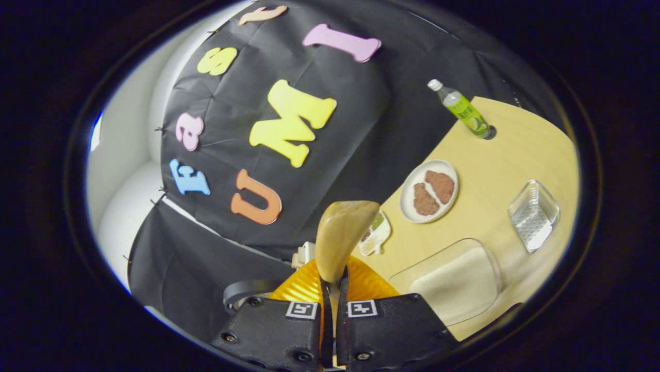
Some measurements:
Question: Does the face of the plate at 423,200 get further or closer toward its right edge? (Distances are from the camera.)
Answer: Closer.

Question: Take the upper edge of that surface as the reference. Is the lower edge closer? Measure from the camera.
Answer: Yes.

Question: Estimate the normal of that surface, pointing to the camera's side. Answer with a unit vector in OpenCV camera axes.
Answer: x=-0.89, y=-0.38, z=-0.25

